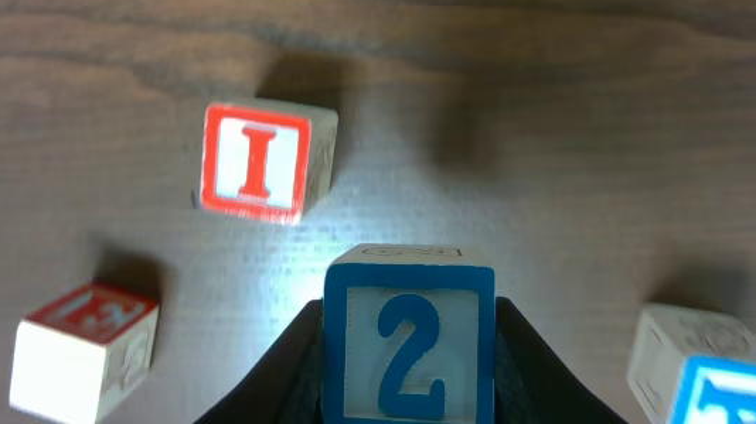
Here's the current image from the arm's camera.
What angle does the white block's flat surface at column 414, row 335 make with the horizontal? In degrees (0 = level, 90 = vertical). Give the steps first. Normal (right, down, forward): (-0.11, 0.04, -0.99)
Up: (-0.15, 0.27, -0.95)
Result: 13 deg
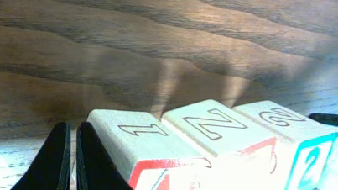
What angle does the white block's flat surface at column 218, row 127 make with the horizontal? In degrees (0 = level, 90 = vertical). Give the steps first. Normal (right, down, forward): (0.19, -0.89, -0.42)
Up: (0.64, 0.41, -0.65)
Result: 88 deg
